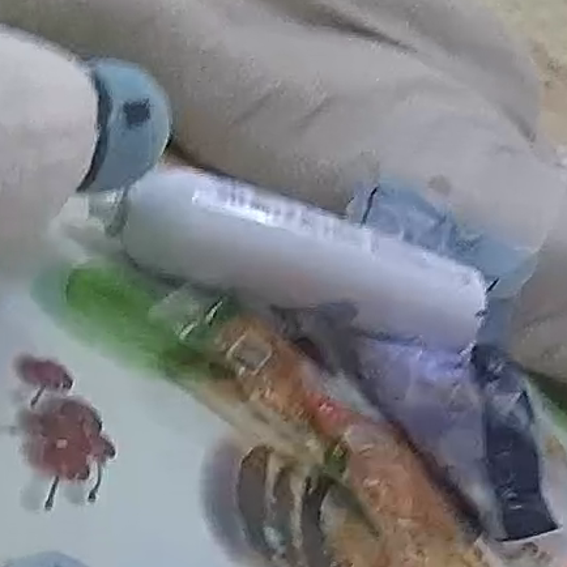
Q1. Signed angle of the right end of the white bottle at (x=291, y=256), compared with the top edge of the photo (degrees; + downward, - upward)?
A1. 16

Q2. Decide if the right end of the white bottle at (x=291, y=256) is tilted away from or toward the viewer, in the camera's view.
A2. away

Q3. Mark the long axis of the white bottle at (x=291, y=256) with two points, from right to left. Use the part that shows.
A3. (x=484, y=318) and (x=97, y=204)

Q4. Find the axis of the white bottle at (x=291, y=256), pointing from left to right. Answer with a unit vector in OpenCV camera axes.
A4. x=0.89, y=0.26, z=0.37

